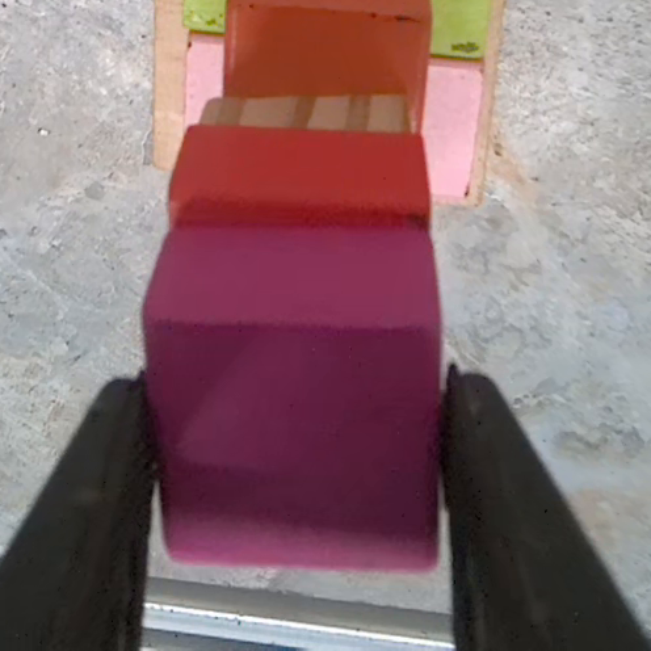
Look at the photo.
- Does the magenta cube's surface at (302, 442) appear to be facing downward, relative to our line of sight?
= yes
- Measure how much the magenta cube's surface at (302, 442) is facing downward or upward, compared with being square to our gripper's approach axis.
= 19° upward
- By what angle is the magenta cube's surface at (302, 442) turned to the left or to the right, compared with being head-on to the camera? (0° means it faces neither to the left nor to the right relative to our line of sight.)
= 3° to the left
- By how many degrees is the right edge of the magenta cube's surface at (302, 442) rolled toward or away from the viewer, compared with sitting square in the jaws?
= 3° toward the viewer
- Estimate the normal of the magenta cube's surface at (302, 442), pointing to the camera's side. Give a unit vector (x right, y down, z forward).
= x=-0.02, y=0.52, z=-0.86
